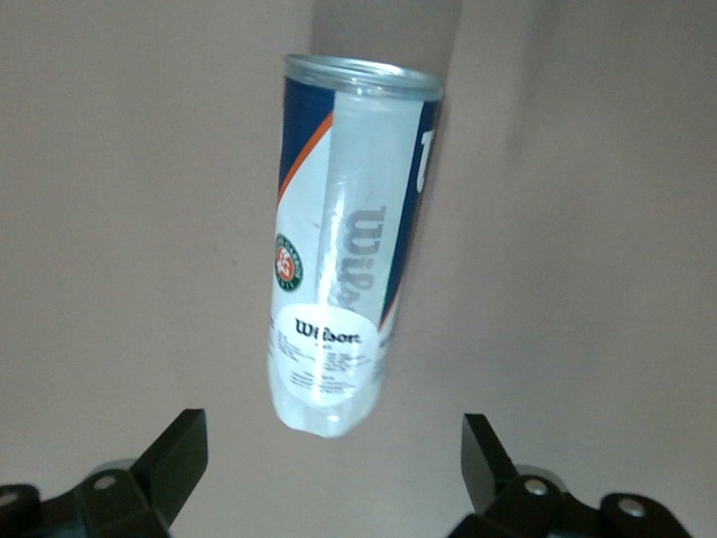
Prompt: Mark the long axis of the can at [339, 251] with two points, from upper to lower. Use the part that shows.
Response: [366, 60] and [313, 435]

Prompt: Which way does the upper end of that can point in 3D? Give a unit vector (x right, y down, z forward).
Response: x=0.15, y=-0.87, z=-0.47

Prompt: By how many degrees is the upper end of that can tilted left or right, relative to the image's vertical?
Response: Right by 8 degrees

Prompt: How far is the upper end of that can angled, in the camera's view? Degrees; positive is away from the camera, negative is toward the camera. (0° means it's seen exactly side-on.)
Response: -32

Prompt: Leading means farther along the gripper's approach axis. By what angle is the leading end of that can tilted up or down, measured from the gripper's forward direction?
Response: Down by 66 degrees

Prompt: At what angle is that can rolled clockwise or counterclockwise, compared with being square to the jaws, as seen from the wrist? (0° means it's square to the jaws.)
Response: Clockwise by 11 degrees

